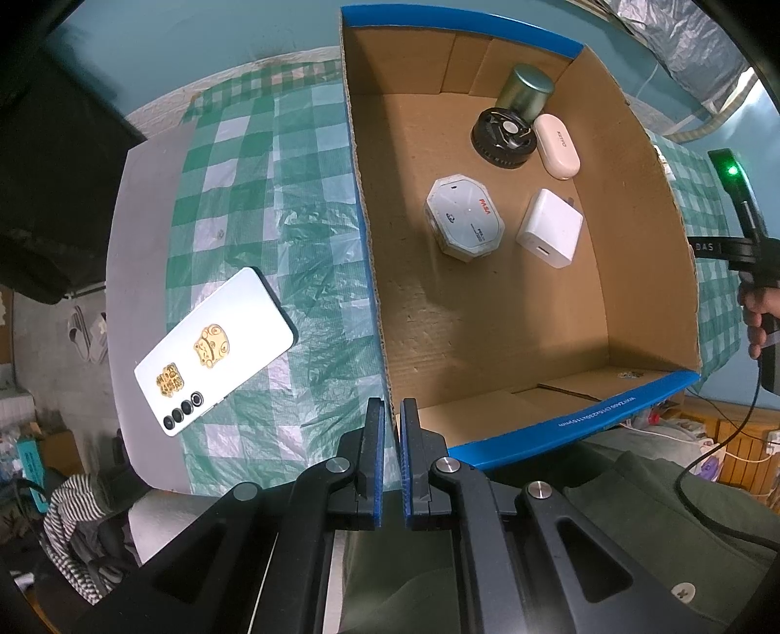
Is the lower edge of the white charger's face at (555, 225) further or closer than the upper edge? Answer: closer
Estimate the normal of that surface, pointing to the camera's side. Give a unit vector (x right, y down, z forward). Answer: x=0.04, y=-0.09, z=-1.00
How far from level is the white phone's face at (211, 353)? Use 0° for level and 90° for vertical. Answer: 1 degree
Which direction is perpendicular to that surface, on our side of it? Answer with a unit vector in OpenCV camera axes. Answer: x=0.07, y=-0.08, z=-0.99
